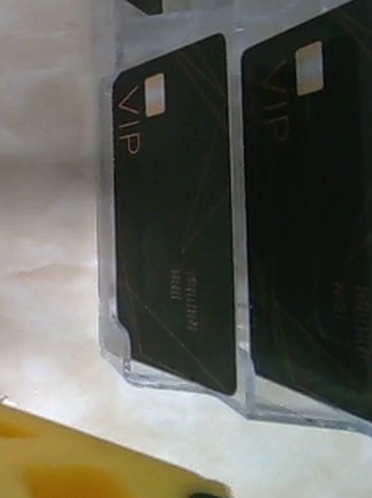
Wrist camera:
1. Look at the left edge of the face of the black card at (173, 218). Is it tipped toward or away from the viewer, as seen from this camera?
away
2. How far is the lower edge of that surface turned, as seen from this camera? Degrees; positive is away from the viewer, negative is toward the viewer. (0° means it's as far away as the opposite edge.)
-1
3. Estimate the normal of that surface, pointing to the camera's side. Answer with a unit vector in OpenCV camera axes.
[-0.75, 0.00, -0.66]
